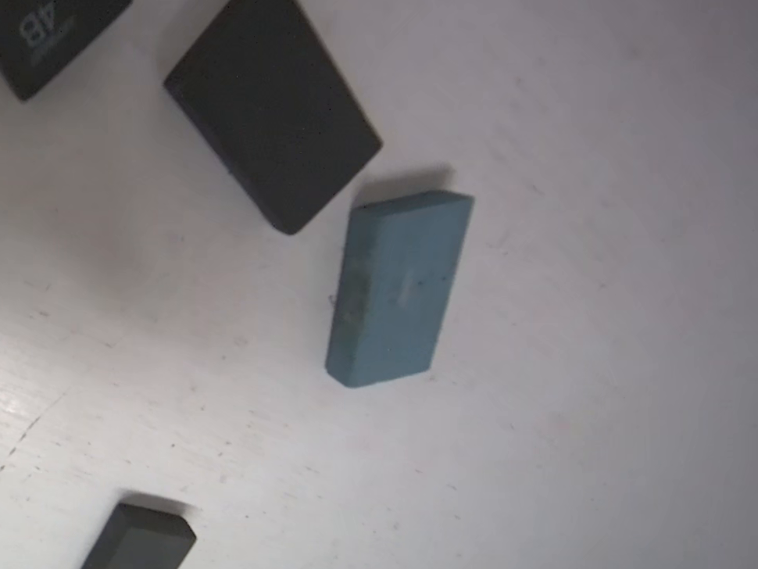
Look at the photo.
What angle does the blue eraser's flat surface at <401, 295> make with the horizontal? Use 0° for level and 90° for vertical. 1°
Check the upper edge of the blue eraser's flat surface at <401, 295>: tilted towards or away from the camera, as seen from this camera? towards
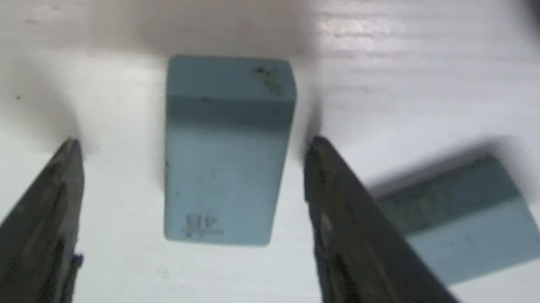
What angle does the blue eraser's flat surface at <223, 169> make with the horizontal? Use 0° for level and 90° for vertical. 2°
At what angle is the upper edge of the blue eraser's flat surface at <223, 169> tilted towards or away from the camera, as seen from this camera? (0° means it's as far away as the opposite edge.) 54° towards
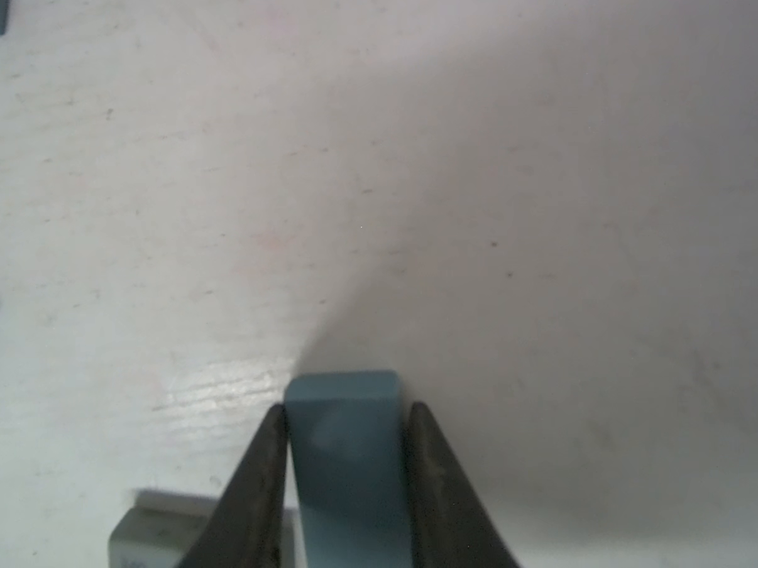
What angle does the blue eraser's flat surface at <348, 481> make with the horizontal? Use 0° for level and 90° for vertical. 1°
